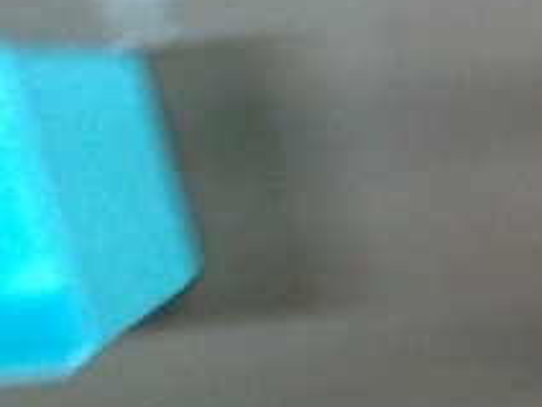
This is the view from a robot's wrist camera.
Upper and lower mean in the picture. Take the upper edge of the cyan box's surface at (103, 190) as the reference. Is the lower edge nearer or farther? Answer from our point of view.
nearer
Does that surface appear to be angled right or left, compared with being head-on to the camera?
right
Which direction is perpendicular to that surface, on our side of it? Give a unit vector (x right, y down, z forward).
[0.87, -0.10, -0.48]
